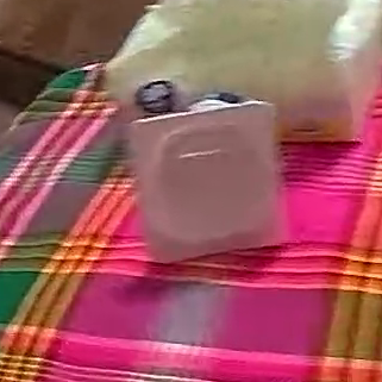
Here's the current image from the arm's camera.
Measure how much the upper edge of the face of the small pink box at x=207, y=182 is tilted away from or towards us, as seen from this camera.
towards by 21 degrees
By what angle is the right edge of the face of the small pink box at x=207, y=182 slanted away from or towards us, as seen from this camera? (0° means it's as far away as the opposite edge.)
towards by 7 degrees
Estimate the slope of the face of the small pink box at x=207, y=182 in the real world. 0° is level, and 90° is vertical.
77 degrees
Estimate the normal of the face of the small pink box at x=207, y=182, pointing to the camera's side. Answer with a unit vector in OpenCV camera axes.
[-0.13, 0.36, -0.92]
